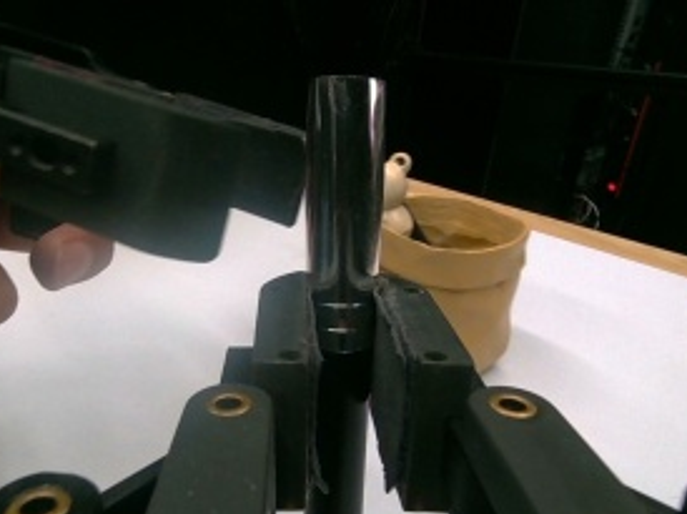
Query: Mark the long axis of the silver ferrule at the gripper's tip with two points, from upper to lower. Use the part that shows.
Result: (344, 76) and (342, 352)
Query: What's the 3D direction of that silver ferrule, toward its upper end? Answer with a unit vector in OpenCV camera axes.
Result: [0.00, -0.97, -0.24]
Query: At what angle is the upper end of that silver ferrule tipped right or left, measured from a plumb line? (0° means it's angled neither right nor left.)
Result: Left by 2°.
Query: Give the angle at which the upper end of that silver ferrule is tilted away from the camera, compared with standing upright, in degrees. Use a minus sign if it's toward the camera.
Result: 9
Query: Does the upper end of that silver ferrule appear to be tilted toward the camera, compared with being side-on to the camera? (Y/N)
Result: Y
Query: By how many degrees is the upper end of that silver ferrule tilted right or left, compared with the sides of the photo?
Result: 0°.
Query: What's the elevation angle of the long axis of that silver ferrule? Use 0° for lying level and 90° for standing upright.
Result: 81°.
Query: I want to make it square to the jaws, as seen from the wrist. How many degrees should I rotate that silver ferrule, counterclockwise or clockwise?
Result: Turn it clockwise by 2°.
